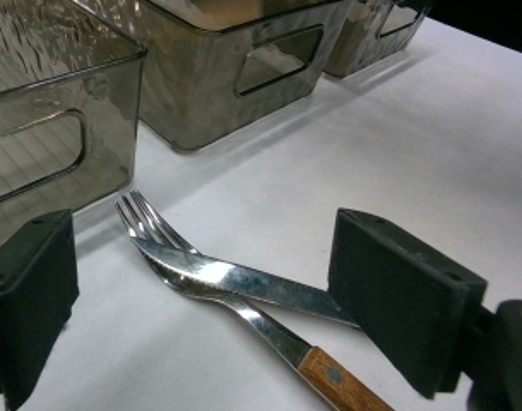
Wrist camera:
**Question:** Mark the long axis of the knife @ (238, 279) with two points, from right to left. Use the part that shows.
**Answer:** (360, 316) and (130, 246)

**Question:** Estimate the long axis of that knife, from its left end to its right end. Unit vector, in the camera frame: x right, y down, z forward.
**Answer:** x=0.95, y=0.28, z=0.12

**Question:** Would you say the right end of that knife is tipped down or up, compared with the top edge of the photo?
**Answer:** down

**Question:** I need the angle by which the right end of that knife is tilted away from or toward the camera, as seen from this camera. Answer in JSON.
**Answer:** {"direction": "away", "degrees": 8}

